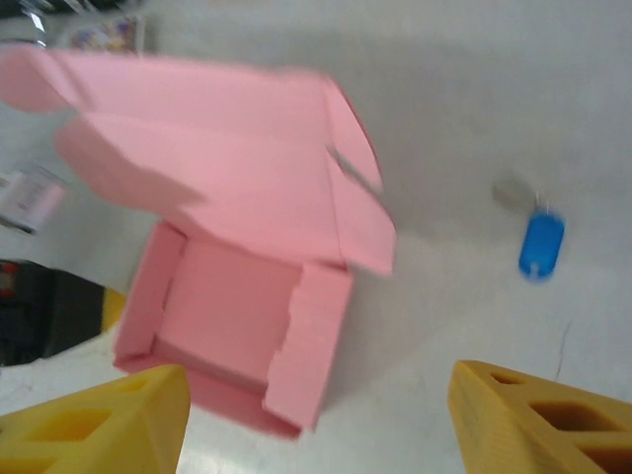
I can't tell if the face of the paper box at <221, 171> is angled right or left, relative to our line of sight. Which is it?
left

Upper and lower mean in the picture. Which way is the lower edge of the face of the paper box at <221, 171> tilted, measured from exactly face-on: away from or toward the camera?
away from the camera

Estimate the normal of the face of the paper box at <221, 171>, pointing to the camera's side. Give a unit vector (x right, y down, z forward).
(-0.28, 0.85, -0.45)

